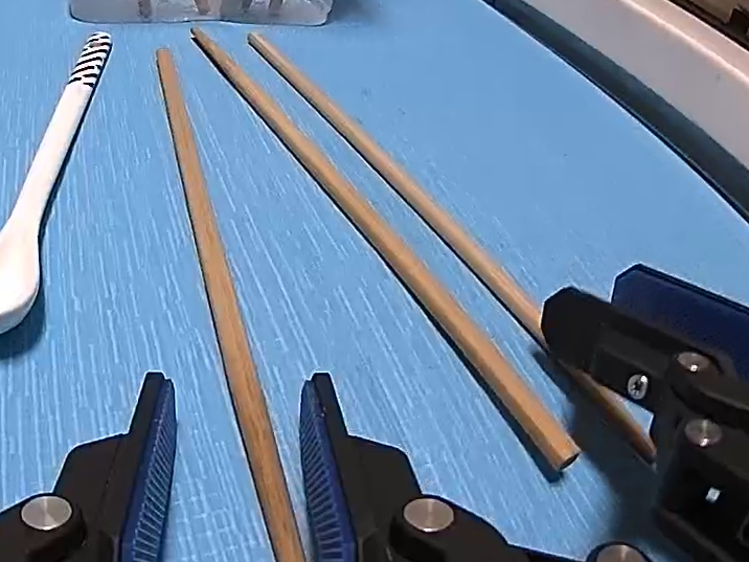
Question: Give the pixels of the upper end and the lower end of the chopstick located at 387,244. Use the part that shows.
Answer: 194,31 and 568,464

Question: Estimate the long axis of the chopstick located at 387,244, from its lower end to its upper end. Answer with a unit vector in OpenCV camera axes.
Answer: x=-0.52, y=-0.65, z=0.56

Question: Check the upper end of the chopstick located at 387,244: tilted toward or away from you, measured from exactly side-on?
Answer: away

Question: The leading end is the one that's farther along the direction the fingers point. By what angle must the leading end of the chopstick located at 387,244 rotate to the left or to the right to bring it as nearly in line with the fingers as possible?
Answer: turn it right by 24°

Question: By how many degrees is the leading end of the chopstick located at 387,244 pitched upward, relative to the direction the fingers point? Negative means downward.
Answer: 25

